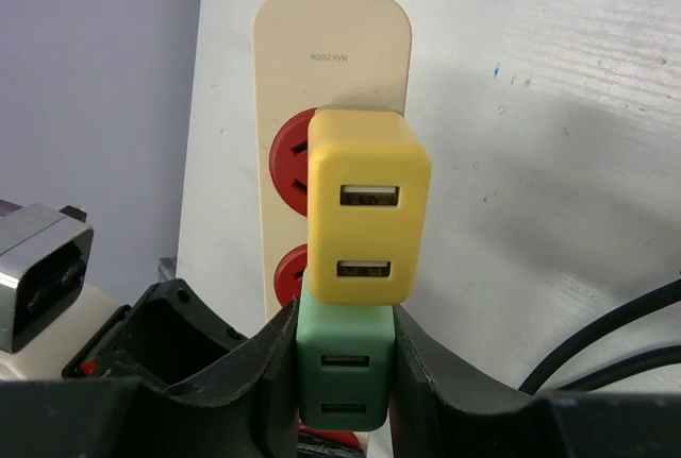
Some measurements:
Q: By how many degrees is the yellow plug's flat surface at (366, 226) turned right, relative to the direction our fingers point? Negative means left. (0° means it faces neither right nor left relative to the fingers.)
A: 1
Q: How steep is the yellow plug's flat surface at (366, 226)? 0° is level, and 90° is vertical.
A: 51 degrees
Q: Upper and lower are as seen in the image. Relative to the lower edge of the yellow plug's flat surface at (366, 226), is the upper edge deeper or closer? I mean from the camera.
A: closer
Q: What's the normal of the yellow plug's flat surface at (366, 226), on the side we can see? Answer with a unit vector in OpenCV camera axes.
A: [-0.01, 0.44, -0.90]
